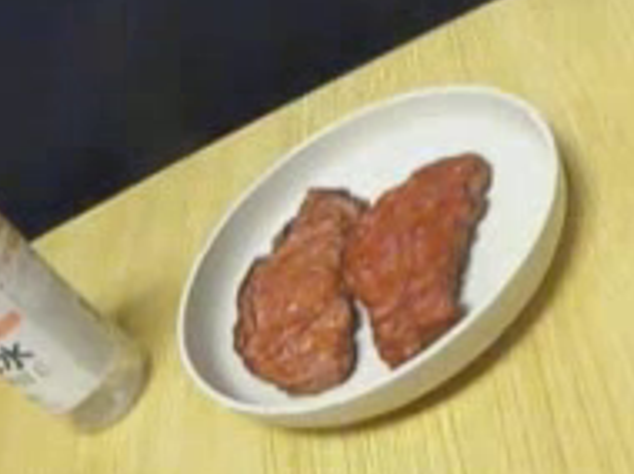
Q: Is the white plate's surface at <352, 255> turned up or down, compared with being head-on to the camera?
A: Up.
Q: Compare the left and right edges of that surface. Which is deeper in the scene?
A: Left.
